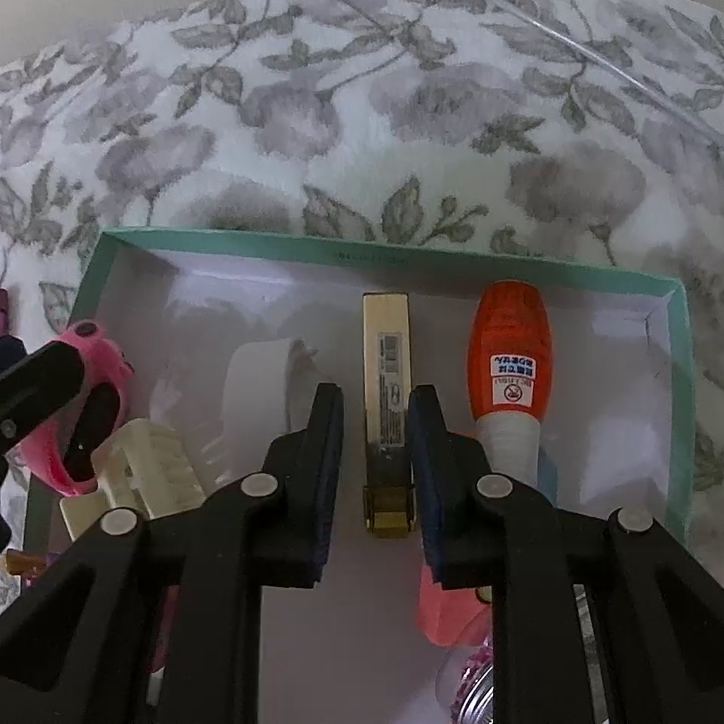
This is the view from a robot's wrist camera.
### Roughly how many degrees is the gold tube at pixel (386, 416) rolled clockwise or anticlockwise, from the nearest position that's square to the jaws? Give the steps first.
Ends: upper (385, 292); lower (387, 538)
Axis, lower to upper (right, down, forward): x=0.00, y=-0.98, z=0.22
Fingers: x=0.01, y=-0.43, z=0.90
Result: 0°

